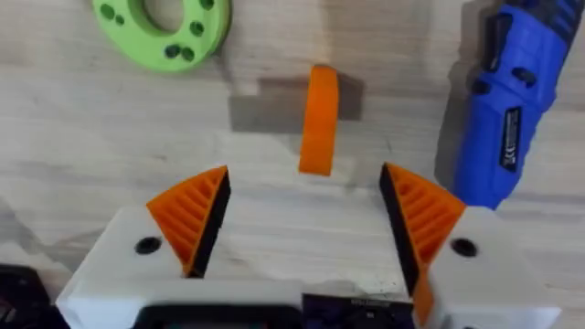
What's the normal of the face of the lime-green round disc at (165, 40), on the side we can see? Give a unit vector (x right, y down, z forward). [-0.08, 0.50, -0.86]
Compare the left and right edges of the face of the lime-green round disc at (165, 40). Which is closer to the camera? right
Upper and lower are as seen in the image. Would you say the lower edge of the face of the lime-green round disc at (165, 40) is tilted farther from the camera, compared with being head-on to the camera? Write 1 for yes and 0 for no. 1
